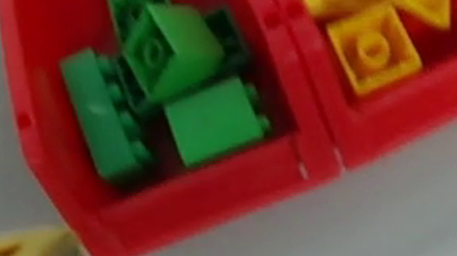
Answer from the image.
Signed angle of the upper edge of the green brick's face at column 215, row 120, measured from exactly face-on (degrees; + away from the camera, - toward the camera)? 18
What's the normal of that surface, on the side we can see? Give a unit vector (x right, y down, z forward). (-0.18, -0.30, -0.94)
